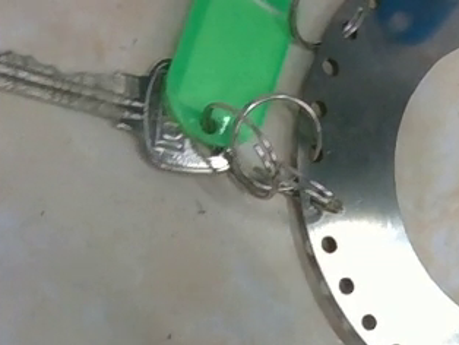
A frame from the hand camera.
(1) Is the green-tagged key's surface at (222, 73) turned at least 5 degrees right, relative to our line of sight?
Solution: Yep
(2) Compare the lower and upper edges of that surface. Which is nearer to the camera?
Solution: The lower edge
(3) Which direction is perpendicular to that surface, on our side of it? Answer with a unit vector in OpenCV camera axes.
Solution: [0.31, -0.08, -0.95]
